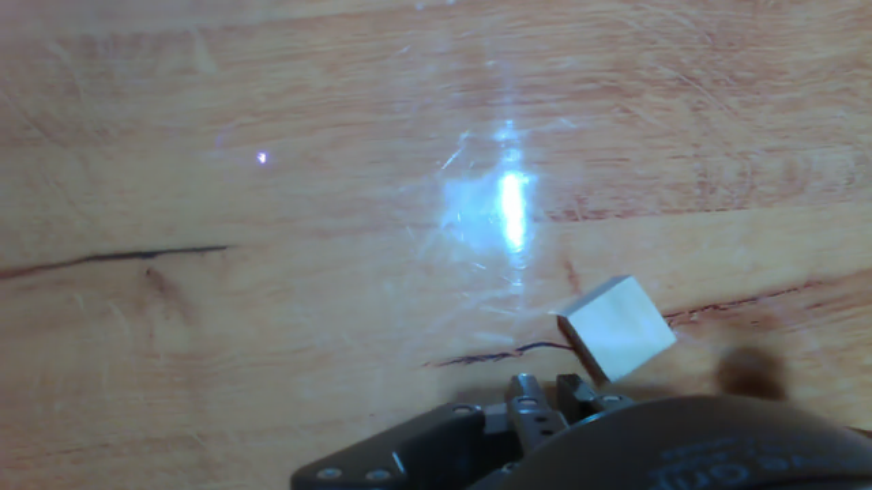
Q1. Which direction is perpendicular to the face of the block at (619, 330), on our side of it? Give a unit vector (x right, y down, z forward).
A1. [-0.08, -0.08, -0.99]

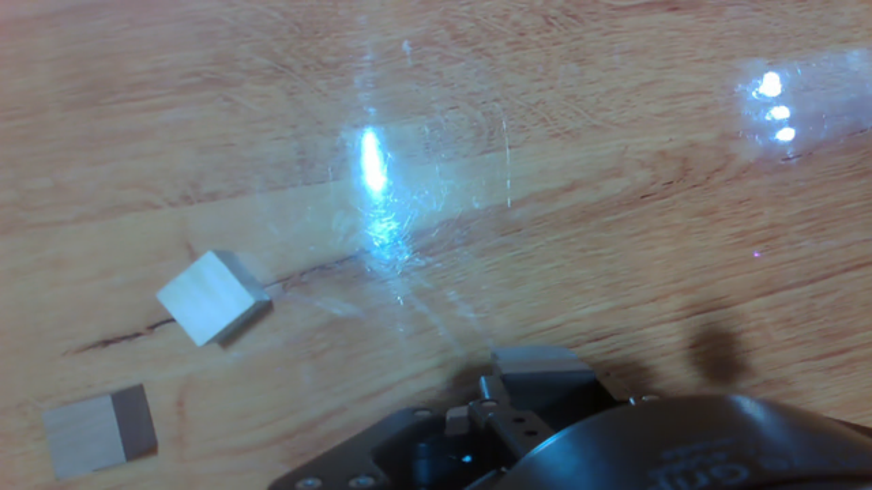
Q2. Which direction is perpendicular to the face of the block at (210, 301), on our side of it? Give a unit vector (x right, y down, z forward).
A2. [0.03, -0.04, -1.00]

